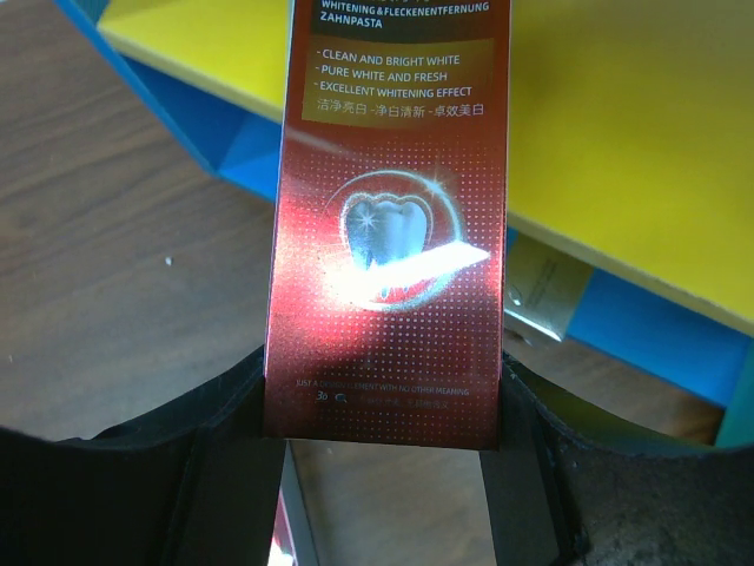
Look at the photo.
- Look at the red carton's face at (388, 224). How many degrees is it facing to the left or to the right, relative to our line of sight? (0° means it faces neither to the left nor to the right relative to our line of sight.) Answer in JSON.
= {"direction": "left", "degrees": 2}
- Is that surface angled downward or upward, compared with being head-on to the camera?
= up
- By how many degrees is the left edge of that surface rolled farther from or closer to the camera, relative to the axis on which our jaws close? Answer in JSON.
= {"direction": "farther", "degrees": 2}
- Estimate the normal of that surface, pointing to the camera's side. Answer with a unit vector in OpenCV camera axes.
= [-0.06, -0.11, -0.99]
